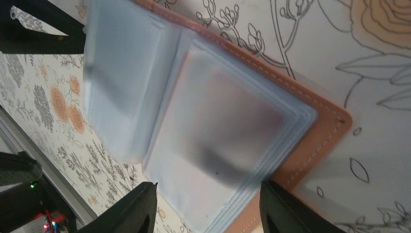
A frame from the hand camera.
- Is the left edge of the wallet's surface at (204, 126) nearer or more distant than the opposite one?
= more distant
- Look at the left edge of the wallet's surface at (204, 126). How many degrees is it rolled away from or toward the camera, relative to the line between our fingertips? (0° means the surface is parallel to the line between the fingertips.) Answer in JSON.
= {"direction": "away", "degrees": 29}
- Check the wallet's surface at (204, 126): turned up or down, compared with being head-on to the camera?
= down
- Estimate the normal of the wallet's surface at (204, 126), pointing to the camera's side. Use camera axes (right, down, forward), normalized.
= [-0.51, 0.25, -0.82]
